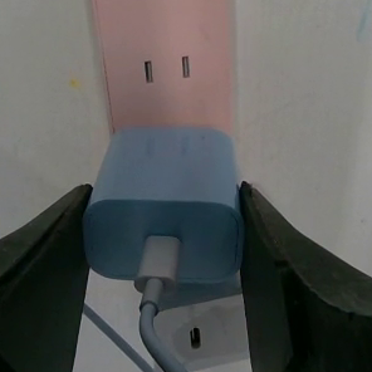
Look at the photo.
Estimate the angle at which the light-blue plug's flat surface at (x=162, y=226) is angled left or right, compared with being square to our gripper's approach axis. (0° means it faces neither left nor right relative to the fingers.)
3 deg left
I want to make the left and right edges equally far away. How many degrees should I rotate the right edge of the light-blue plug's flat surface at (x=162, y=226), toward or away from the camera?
turn it 6 deg away from the camera
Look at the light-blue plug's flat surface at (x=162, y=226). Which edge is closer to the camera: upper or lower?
upper
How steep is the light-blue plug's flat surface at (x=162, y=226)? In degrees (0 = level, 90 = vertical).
15 deg
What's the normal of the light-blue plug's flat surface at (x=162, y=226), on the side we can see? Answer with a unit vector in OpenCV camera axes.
(-0.05, 0.46, -0.89)
